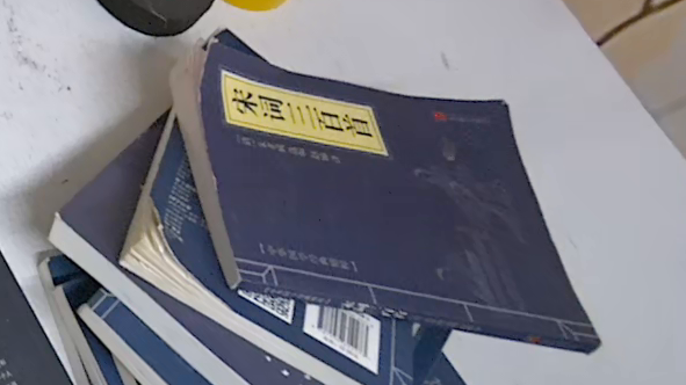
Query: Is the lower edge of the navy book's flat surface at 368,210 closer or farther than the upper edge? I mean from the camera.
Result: closer
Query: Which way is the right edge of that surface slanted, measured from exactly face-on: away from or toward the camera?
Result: away
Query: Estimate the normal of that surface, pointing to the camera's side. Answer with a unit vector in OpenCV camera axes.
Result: x=0.61, y=-0.50, z=-0.62
